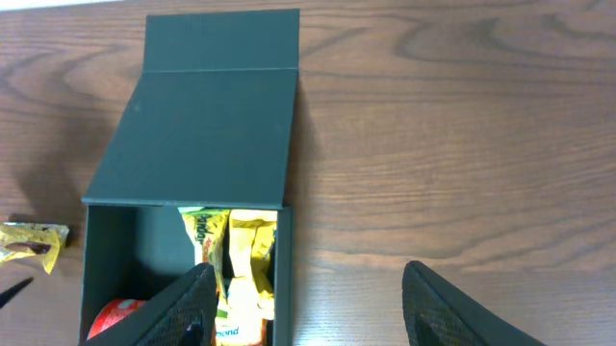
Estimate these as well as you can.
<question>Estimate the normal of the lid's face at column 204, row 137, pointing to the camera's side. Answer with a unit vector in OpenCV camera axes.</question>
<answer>x=-0.08, y=-0.51, z=-0.86</answer>
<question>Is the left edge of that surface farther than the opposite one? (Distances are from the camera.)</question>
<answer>yep</answer>
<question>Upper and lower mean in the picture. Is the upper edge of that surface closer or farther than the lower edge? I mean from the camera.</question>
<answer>farther</answer>
